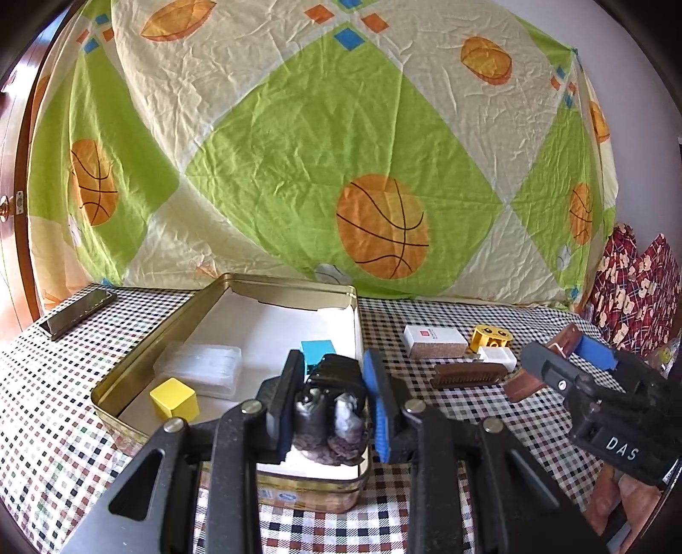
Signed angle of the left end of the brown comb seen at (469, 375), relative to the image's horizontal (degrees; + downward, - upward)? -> 5
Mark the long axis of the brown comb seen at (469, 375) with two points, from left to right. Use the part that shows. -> (430, 378) and (507, 371)
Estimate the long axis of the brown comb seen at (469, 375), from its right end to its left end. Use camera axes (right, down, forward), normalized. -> (-1.00, -0.05, -0.05)
